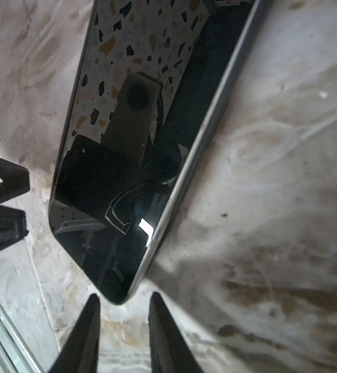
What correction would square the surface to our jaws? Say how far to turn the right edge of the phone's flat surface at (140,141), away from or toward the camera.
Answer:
turn it 34° away from the camera
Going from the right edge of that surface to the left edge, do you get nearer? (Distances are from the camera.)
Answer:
no
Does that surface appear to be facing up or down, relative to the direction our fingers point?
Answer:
up
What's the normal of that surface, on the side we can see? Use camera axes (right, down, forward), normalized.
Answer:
(-0.38, 0.05, -0.92)
